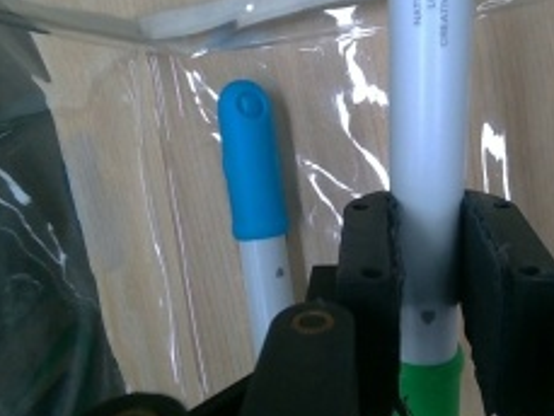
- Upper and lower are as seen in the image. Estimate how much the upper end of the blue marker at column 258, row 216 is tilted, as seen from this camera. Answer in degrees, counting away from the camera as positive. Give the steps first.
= Ends: upper column 244, row 81; lower column 273, row 351
Axis, lower to upper (right, down, forward): [-0.10, -0.98, -0.15]
Result: -10
